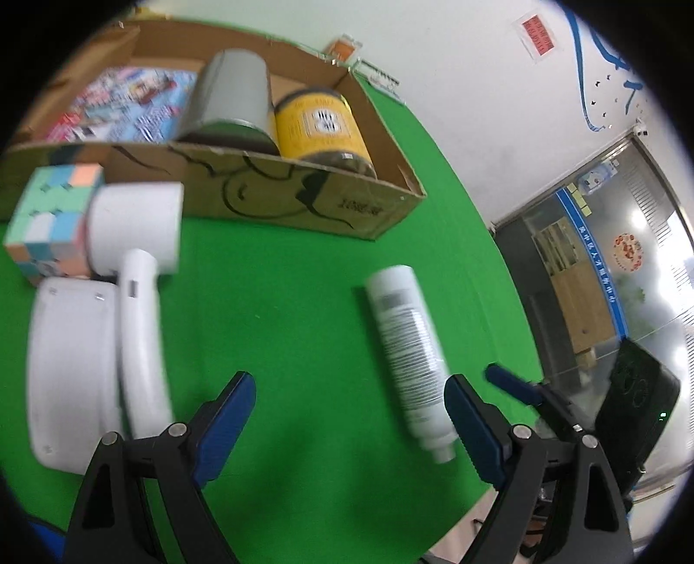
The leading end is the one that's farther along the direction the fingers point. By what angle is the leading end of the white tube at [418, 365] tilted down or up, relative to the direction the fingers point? 63° up
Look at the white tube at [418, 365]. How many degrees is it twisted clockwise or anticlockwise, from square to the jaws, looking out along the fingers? 16° anticlockwise
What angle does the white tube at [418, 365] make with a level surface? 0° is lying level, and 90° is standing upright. 5°
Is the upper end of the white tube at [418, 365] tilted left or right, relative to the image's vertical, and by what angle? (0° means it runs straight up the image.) 14° left
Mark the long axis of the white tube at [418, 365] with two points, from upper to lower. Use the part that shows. [390, 267] and [440, 463]
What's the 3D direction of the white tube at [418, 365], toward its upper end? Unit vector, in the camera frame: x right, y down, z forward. x=-0.25, y=-0.94, z=0.25
